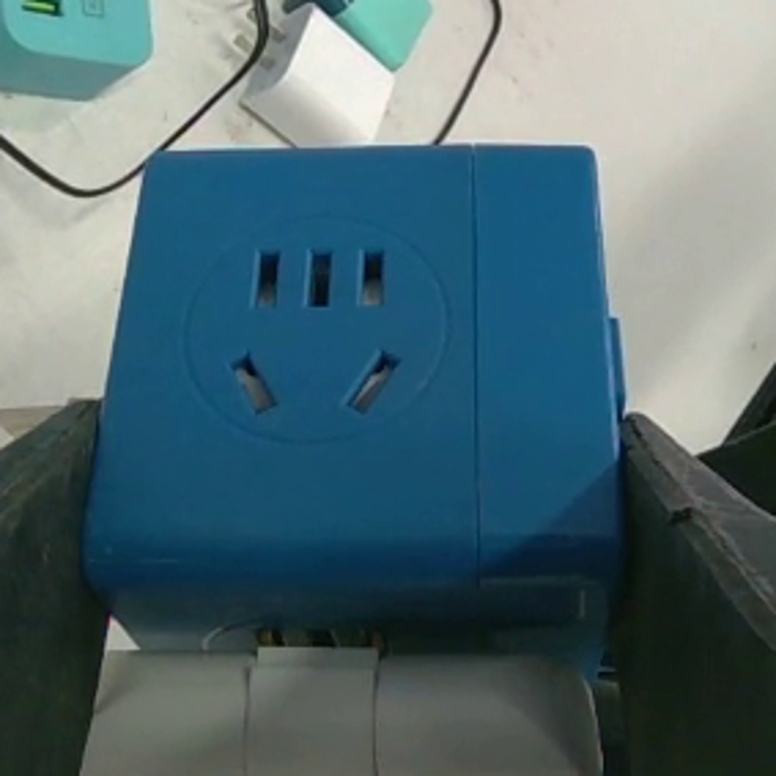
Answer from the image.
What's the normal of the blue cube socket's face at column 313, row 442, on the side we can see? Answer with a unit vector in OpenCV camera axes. (-0.05, -0.43, -0.90)
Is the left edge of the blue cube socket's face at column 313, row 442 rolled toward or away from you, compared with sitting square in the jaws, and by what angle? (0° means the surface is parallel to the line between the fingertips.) 2° away
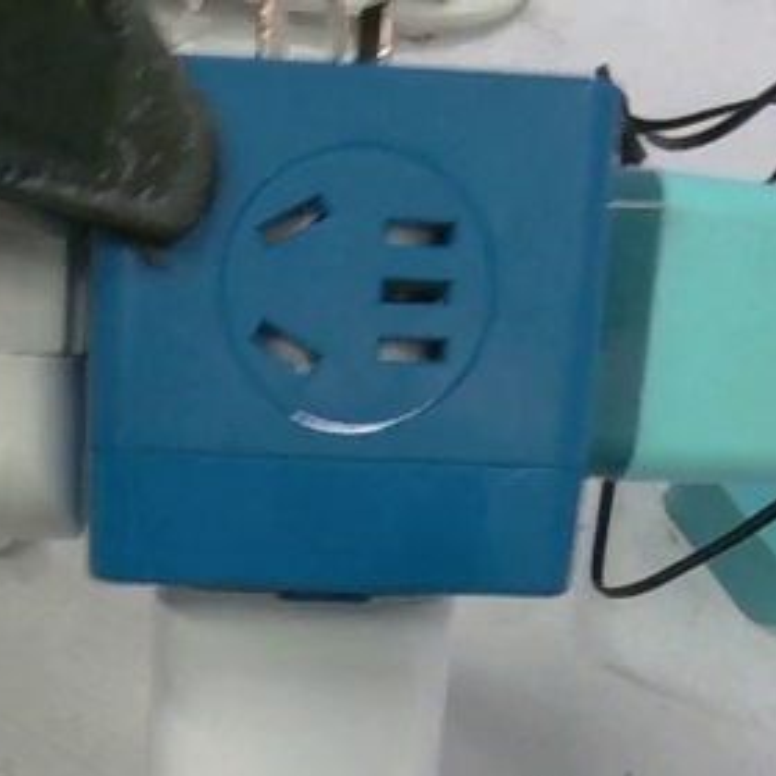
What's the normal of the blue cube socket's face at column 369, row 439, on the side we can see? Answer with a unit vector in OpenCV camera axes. (0.20, 0.01, -0.98)
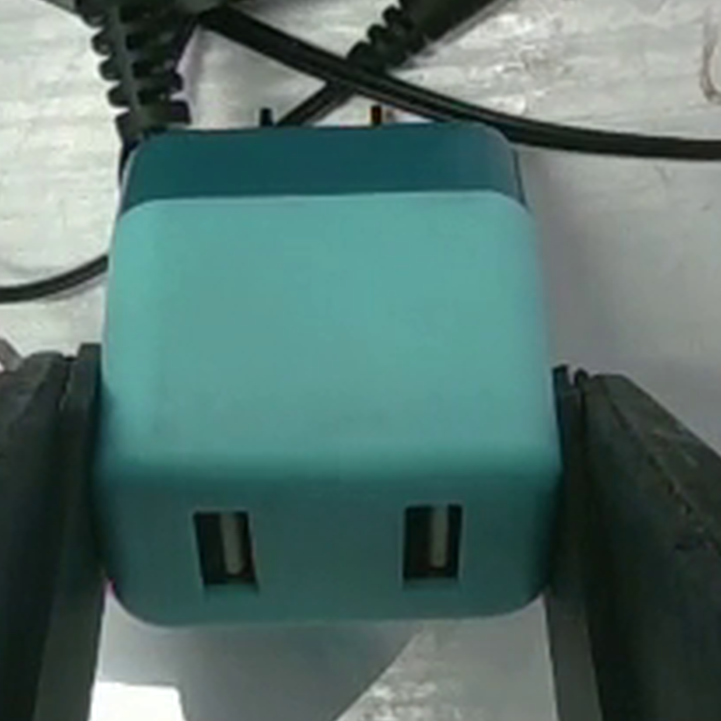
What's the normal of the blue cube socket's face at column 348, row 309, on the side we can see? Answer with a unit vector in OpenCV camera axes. (-0.02, -0.65, -0.76)
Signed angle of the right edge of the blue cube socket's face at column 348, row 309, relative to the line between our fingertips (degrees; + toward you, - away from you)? 2
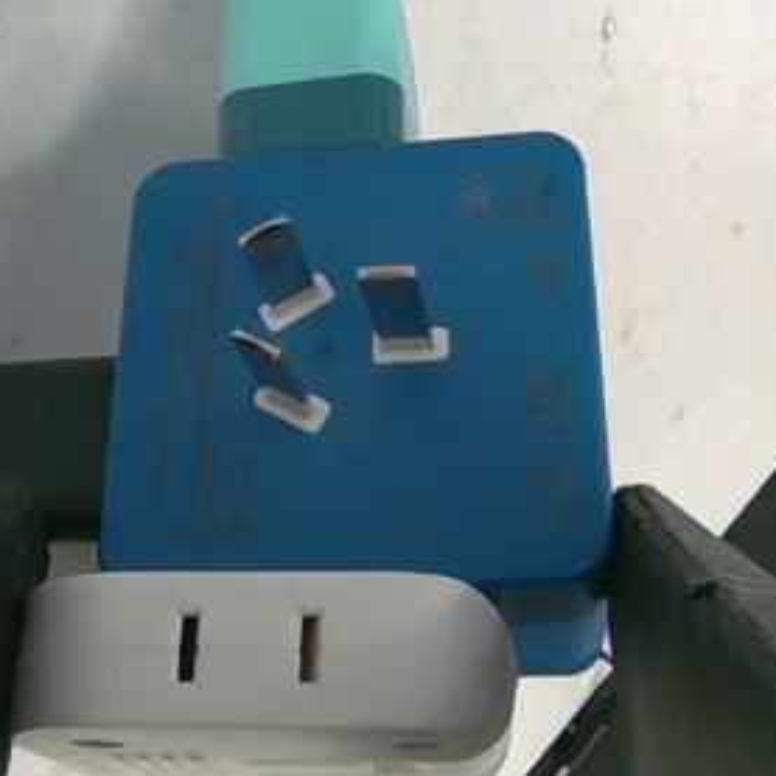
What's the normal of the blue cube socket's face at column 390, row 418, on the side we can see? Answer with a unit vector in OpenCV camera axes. (-0.12, -0.37, -0.92)
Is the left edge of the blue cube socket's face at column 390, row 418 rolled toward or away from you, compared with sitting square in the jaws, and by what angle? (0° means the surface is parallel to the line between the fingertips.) 8° away
